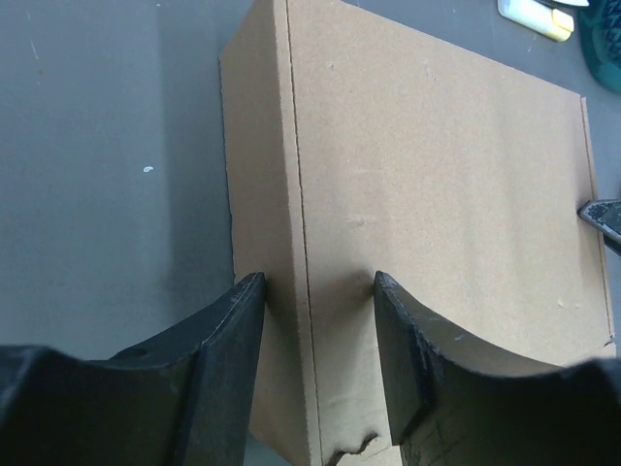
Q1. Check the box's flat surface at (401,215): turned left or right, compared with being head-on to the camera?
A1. right

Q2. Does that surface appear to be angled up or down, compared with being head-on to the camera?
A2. up

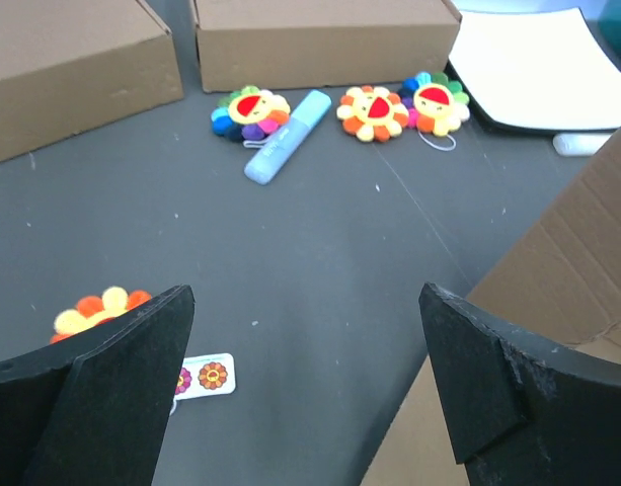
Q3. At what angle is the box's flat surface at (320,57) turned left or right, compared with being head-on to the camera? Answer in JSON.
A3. {"direction": "right", "degrees": 17}

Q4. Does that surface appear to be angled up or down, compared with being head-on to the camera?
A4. down

